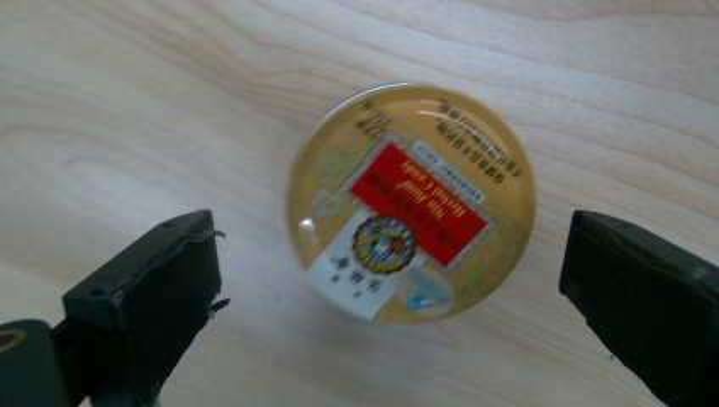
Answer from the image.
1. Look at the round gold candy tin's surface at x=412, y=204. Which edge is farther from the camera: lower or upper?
Lower.
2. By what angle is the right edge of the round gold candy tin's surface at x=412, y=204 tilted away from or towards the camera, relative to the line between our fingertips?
Away by 3 deg.
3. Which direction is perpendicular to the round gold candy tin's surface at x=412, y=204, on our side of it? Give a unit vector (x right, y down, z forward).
(0.05, 0.25, -0.97)
